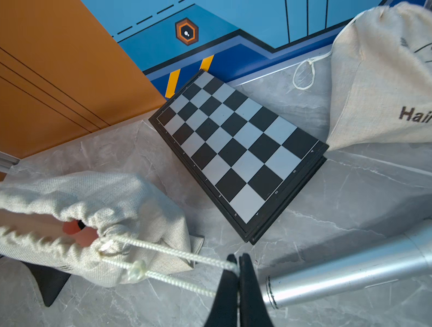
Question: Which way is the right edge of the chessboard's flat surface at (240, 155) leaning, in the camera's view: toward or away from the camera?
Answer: toward

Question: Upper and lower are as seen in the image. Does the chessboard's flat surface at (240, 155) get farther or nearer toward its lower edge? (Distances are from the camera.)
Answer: nearer

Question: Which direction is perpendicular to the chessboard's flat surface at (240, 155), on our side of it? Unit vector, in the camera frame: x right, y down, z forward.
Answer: [-0.42, -0.43, -0.80]

